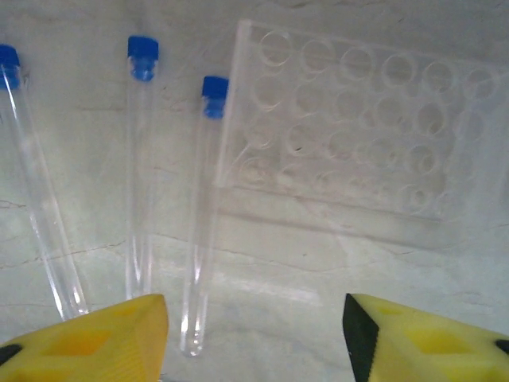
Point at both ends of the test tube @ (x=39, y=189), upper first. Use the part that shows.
(x=1, y=44) and (x=72, y=317)

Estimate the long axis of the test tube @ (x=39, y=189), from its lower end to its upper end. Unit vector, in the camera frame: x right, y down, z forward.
(-0.17, -0.98, -0.12)

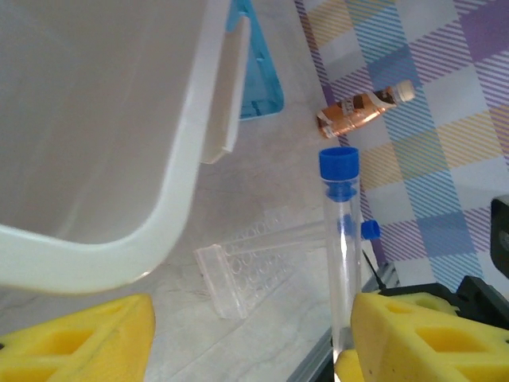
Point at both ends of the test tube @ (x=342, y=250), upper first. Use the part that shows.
(x=343, y=147) and (x=341, y=363)

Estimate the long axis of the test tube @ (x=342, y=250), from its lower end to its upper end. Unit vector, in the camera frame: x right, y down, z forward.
(-0.11, -0.92, -0.38)

